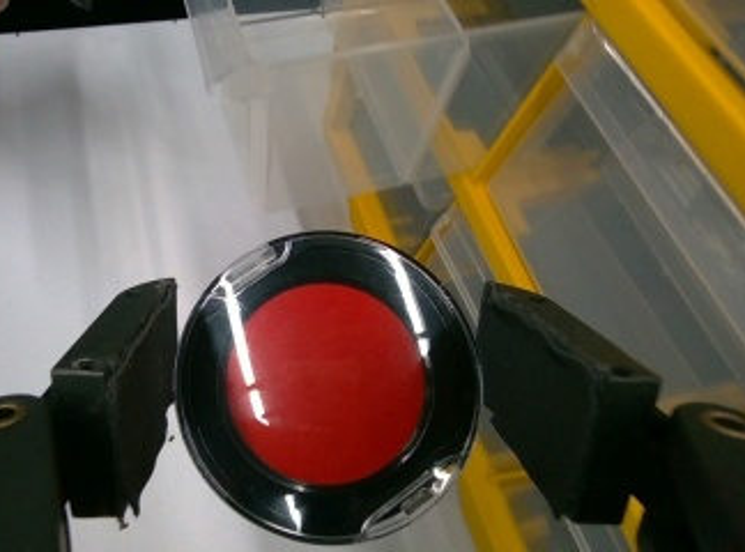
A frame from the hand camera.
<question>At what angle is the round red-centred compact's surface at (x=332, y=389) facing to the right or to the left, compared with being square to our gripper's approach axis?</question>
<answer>To the left by 4 degrees.</answer>
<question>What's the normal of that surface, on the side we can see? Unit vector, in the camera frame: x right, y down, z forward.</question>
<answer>x=0.13, y=-0.27, z=-0.95</answer>
